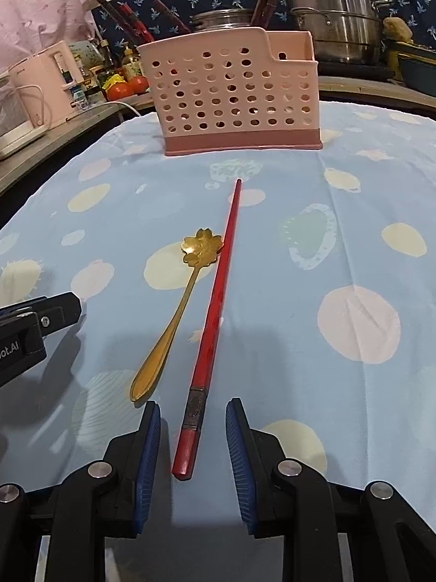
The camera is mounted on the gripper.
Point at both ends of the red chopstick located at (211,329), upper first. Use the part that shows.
(239,179) and (180,480)

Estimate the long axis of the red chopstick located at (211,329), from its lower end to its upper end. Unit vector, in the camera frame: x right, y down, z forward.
x=0.14, y=-0.71, z=0.69

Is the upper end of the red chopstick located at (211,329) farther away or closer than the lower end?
Farther away.

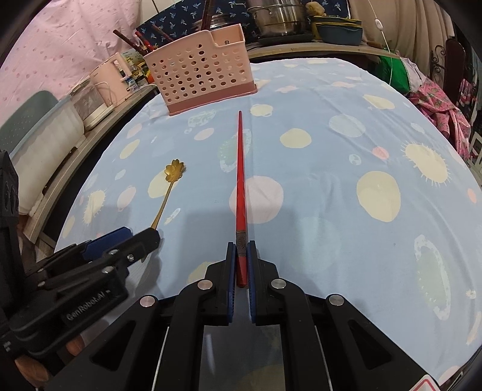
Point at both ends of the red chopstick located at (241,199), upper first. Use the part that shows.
(240,110) and (242,288)

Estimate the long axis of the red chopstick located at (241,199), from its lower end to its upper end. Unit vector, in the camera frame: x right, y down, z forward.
x=-0.01, y=-0.75, z=0.66

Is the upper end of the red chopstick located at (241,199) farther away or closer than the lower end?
Farther away.

